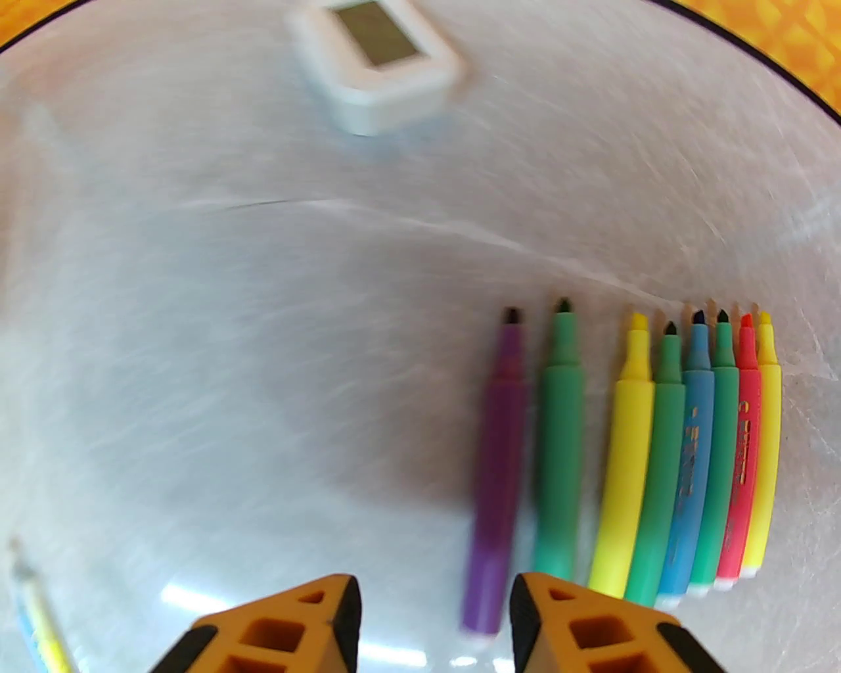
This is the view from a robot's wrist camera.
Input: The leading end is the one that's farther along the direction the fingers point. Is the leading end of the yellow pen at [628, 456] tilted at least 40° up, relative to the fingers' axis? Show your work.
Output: Ends: upper [637, 313]; lower [603, 596]
Axis, lower to upper (right, down, forward): (0.14, -0.97, 0.22)
Fingers: (0.01, -0.41, 0.91)
Result: Yep
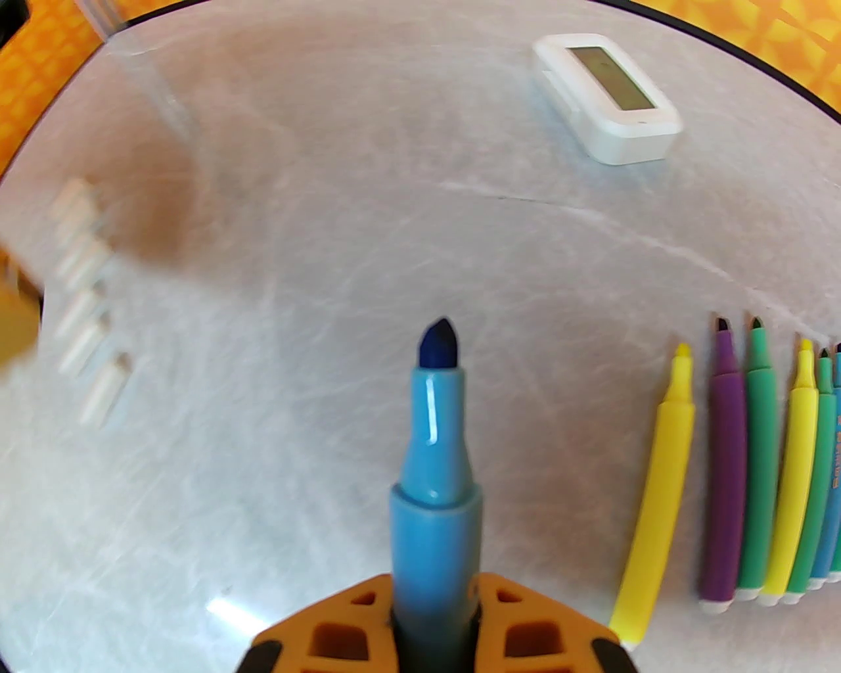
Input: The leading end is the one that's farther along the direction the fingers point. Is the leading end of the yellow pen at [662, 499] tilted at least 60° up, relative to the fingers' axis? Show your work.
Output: Ends: upper [682, 343]; lower [619, 647]
Axis, lower to upper (right, down, forward): (0.25, -0.92, 0.29)
Fingers: (0.01, -0.41, 0.91)
Result: Nope
